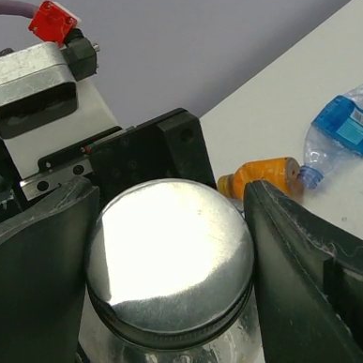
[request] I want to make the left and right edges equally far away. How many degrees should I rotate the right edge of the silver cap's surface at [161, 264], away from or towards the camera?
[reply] Turn it 7 deg away from the camera
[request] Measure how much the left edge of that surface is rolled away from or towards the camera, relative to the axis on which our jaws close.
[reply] 5 deg away
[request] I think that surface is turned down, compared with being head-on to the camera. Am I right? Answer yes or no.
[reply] No
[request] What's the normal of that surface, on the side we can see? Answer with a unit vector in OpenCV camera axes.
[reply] [-0.08, -0.51, -0.86]
